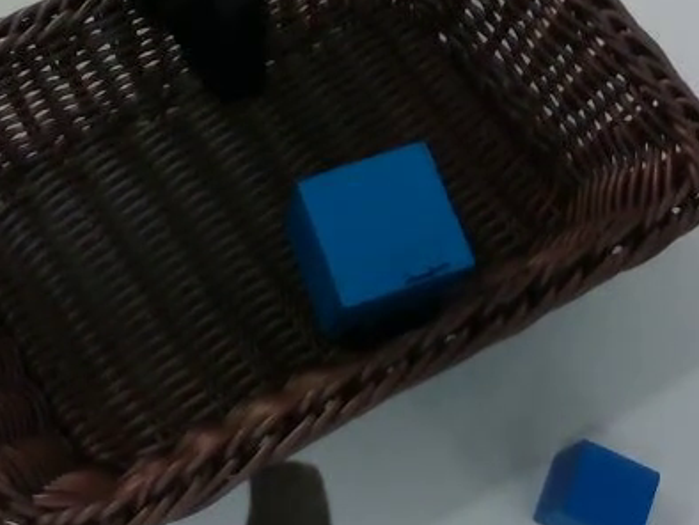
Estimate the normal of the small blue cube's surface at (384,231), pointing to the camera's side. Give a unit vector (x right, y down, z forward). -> (0.18, -0.29, -0.94)
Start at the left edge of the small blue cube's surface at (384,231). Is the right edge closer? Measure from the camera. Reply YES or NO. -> NO
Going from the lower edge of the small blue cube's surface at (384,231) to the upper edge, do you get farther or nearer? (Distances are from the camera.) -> farther
